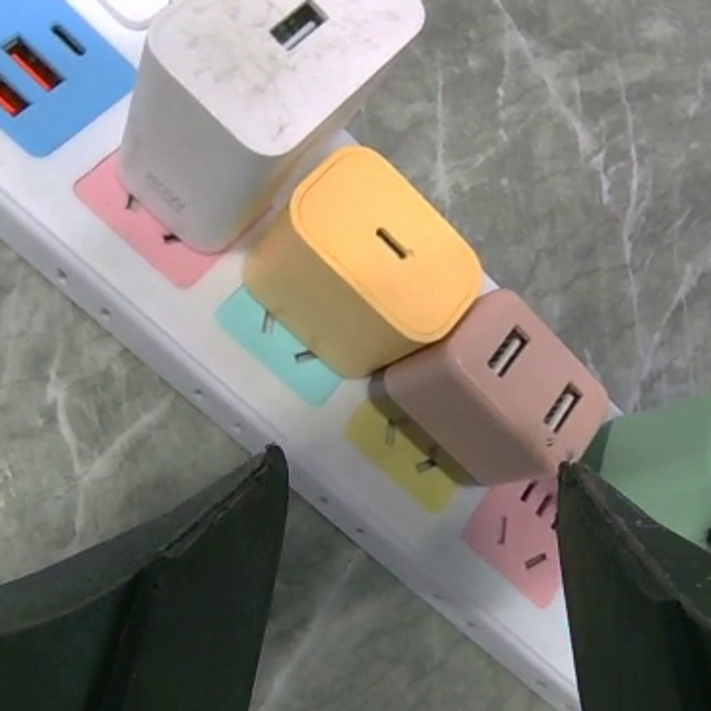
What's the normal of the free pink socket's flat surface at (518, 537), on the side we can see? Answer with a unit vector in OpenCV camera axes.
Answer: x=0.35, y=-0.21, z=-0.91
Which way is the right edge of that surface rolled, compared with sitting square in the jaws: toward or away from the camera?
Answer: away
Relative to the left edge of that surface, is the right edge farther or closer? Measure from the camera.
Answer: farther
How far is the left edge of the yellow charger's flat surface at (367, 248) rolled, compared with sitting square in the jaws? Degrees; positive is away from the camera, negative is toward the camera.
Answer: -25
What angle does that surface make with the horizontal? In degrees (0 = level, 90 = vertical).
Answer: 2°
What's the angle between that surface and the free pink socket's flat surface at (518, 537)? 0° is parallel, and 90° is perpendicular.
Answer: 3°
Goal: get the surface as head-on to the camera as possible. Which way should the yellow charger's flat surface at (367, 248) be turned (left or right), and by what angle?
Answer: turn it left by 20°
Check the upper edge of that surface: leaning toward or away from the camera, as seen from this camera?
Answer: away
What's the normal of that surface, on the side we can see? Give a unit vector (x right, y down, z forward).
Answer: x=0.31, y=-0.20, z=-0.93
